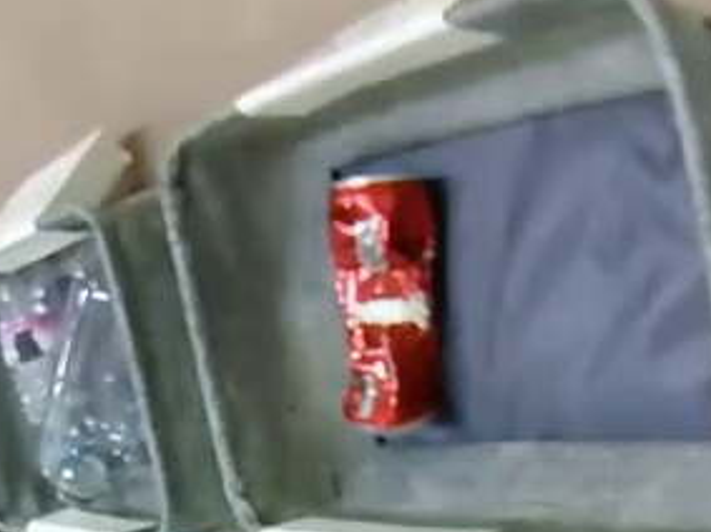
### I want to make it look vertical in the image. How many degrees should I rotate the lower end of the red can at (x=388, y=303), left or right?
turn it 7 degrees left

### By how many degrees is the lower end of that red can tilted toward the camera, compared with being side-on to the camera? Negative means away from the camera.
-5

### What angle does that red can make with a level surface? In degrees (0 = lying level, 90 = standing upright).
1 degree

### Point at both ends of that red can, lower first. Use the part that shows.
(x=402, y=429) and (x=372, y=177)

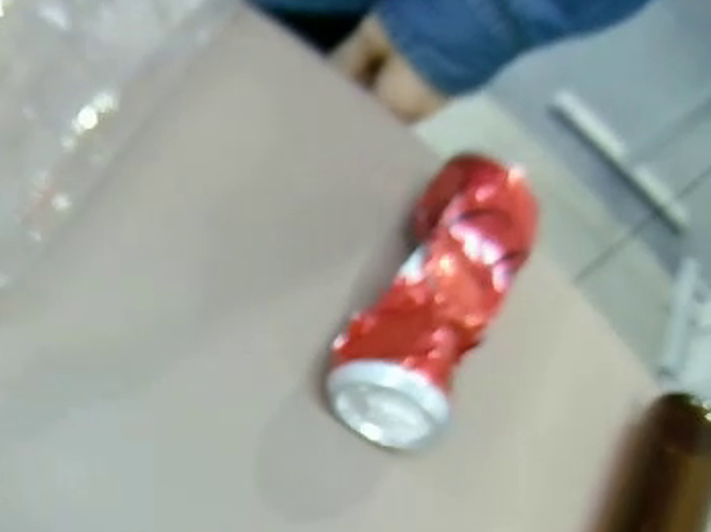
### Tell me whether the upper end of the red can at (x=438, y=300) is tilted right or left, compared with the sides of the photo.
right

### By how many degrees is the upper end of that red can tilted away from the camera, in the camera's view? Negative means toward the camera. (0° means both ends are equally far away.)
32

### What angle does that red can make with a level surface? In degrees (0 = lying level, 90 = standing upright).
4 degrees

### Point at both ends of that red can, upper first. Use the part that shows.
(x=510, y=163) and (x=359, y=435)

